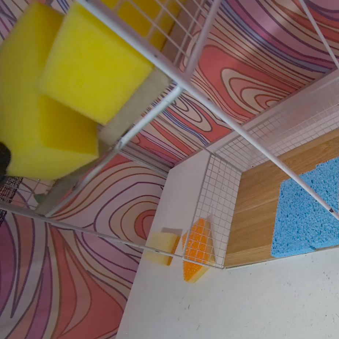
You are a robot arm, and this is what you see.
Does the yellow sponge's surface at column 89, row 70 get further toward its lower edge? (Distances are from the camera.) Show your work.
Normal (right, down, forward): (-0.31, 0.82, -0.49)
Result: yes
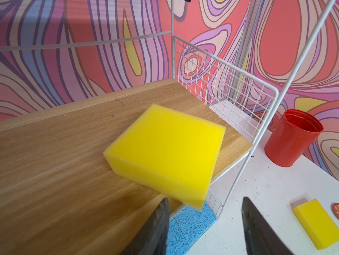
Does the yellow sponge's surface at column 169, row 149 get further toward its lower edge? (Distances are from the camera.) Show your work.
Normal (right, down, forward): (-0.08, -0.71, -0.70)
Result: no
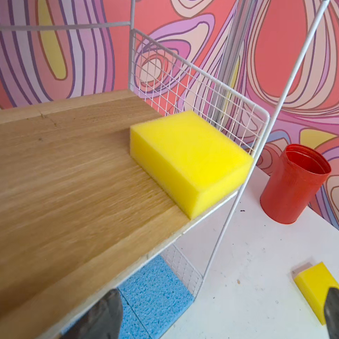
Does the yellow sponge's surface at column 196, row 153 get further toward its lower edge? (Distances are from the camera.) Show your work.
Normal (right, down, forward): (0.13, -0.73, -0.68)
Result: no
